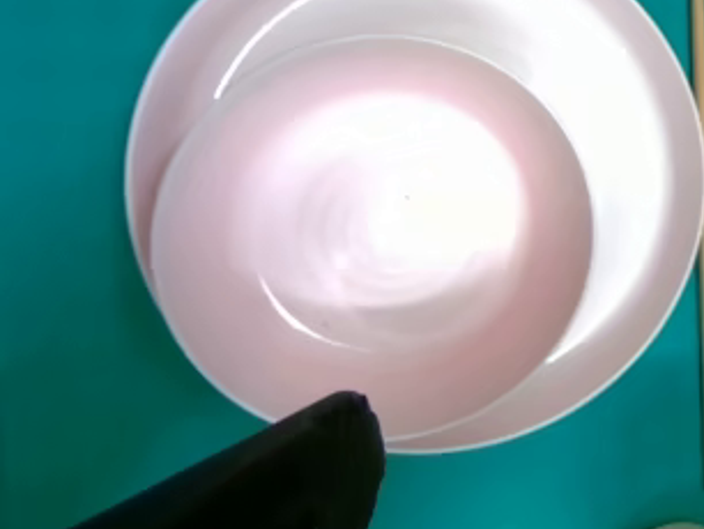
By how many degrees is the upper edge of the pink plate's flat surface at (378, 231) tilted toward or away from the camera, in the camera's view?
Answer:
1° toward the camera
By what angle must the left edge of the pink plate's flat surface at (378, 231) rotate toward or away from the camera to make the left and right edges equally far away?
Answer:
Turn it 3° away from the camera
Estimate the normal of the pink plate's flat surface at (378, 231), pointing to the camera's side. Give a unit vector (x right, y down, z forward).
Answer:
(0.02, 0.06, -1.00)
